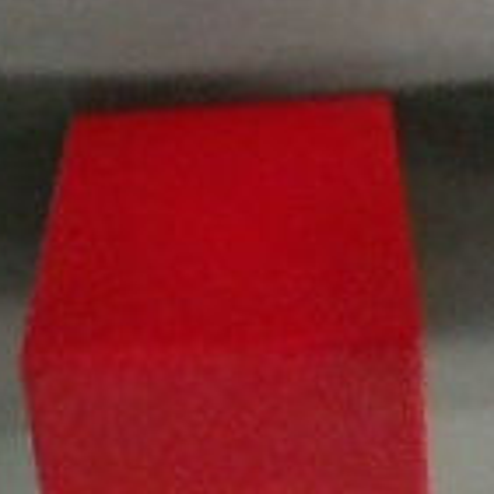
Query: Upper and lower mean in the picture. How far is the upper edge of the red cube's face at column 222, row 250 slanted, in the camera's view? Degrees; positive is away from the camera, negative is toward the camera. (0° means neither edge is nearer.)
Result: 43
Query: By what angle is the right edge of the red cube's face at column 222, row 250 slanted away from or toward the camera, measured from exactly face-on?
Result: 7 degrees toward the camera
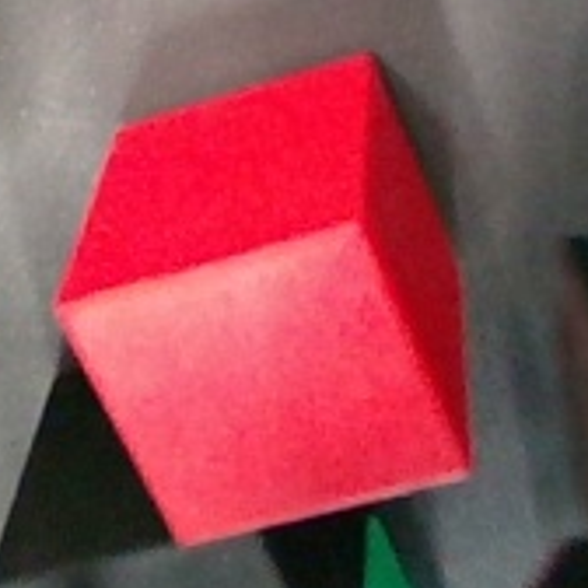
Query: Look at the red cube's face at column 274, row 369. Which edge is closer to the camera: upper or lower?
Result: the upper edge
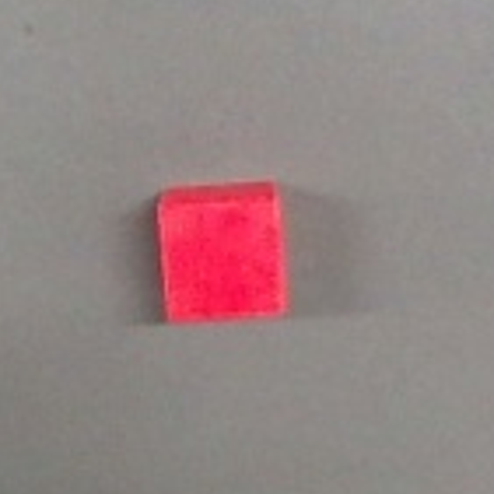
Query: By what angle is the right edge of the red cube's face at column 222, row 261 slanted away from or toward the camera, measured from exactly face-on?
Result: 2 degrees away from the camera
